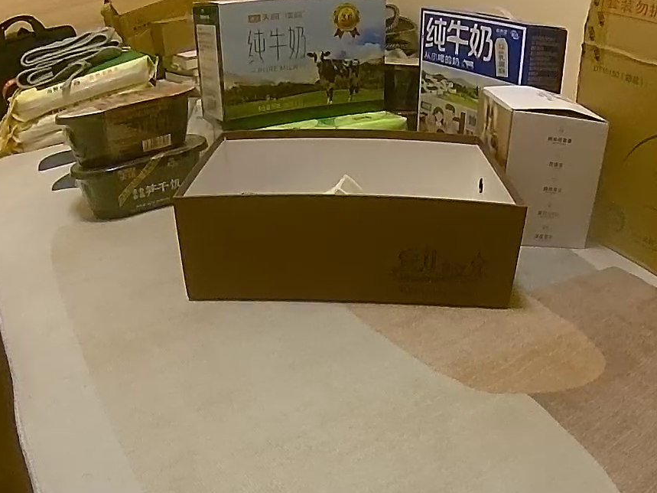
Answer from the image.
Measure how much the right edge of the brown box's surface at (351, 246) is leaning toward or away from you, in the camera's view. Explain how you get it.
Normal (right, down, forward): (-0.04, 0.47, -0.88)
Result: 1° toward me

